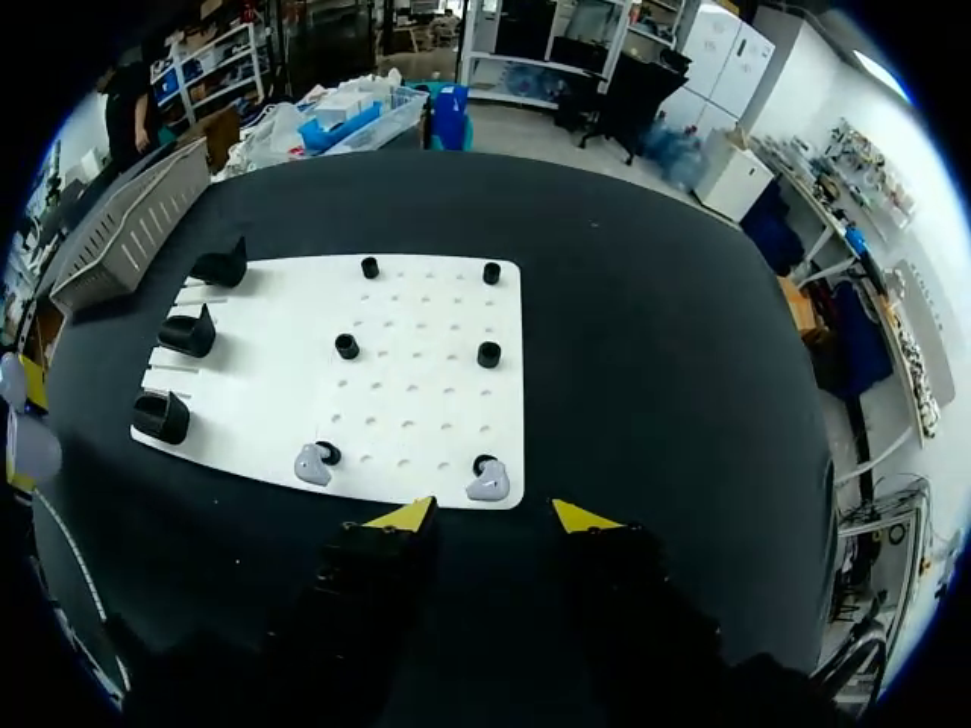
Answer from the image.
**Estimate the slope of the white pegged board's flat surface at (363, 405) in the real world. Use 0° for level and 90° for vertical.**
1 deg

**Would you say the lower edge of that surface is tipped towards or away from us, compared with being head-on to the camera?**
towards

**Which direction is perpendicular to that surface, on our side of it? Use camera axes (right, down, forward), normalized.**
x=0.10, y=-0.44, z=-0.90

